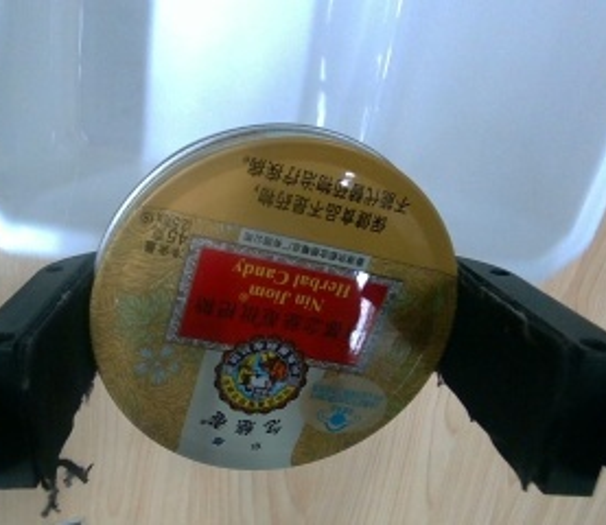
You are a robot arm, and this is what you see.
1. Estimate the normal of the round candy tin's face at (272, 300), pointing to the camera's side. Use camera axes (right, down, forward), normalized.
[0.21, 0.31, -0.93]
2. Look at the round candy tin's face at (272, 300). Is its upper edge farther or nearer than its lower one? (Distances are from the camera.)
nearer
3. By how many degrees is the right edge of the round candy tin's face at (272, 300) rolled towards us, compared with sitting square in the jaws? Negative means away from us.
-2
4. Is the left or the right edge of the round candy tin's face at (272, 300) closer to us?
left
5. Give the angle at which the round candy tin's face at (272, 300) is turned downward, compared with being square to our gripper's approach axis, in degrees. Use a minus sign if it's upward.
0
